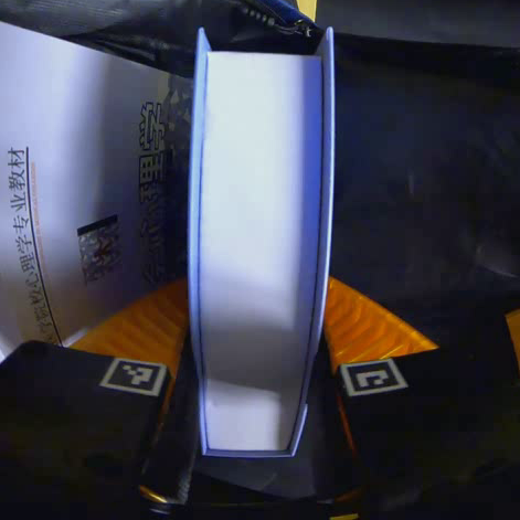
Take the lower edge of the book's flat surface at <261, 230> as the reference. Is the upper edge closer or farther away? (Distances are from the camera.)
Closer
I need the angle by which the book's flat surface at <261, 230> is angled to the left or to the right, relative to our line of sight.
1° left
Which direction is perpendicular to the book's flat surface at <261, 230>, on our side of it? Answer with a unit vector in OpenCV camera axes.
[-0.02, 0.30, -0.95]
